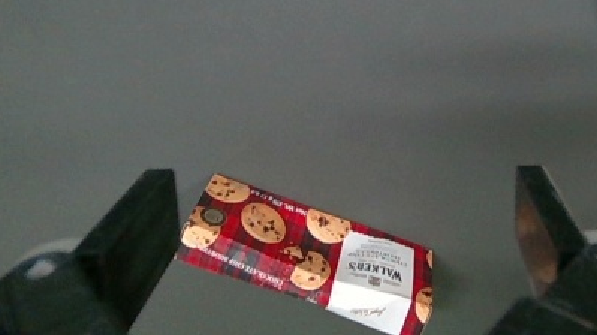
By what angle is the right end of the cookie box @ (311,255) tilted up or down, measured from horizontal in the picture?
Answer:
19 degrees down.
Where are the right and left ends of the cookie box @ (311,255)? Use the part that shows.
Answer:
(435,298) and (189,212)
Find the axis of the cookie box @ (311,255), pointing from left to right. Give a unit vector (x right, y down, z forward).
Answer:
x=0.94, y=0.34, z=-0.04
